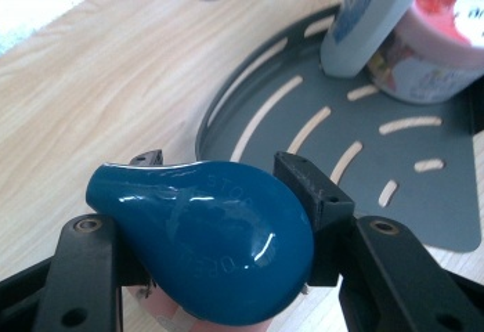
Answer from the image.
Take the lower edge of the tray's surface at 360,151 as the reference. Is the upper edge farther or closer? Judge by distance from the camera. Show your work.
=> Normal (right, down, forward): [0.11, -0.35, -0.93]
Result: Farther
